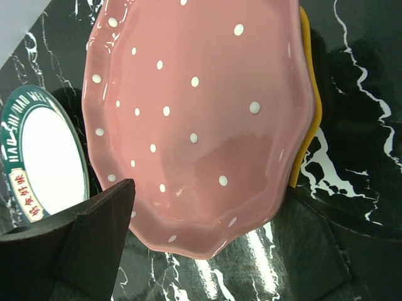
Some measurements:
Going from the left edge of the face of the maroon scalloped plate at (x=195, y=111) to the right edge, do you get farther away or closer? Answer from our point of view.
closer
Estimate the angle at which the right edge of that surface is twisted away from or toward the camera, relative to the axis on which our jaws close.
38 degrees toward the camera
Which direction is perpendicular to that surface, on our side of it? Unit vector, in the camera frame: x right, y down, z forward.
(-0.63, 0.11, -0.77)
